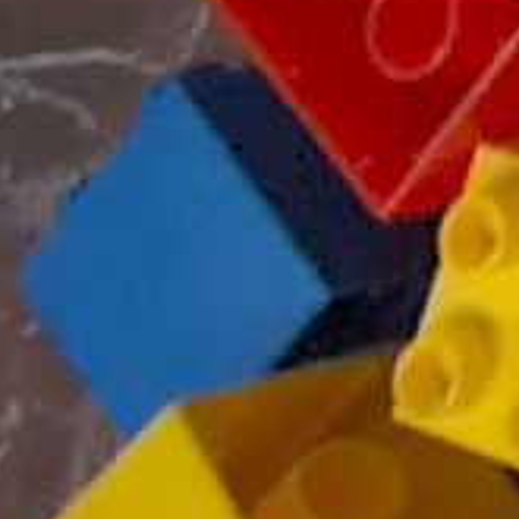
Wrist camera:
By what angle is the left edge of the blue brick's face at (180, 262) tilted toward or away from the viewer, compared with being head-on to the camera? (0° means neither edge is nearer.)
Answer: 52 degrees away
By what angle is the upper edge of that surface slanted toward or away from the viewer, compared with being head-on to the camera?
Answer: 8 degrees toward
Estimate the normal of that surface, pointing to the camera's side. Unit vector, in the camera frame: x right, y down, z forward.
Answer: [-0.78, 0.09, -0.63]
